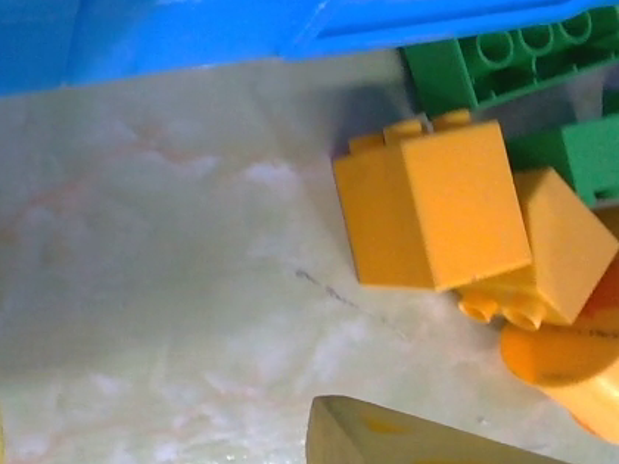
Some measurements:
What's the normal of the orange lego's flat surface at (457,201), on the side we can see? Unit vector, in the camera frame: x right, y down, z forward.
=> (0.50, -0.04, -0.87)
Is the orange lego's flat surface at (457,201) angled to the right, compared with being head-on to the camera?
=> Yes
